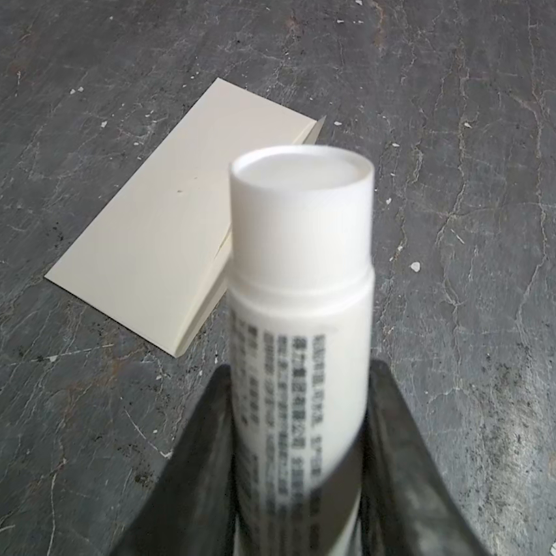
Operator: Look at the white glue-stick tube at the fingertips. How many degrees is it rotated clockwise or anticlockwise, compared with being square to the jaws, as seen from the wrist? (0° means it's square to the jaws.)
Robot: 0°
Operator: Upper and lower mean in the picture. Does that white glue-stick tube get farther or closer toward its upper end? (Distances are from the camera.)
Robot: Closer
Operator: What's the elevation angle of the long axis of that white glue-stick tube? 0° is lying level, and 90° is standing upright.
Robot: 52°
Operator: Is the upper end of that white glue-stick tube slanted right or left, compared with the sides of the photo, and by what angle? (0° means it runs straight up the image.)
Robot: 0°
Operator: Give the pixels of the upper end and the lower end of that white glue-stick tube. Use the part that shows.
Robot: <300, 145> and <300, 555>
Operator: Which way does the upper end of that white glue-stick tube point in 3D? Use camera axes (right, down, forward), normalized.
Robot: [-0.02, -0.88, -0.47]
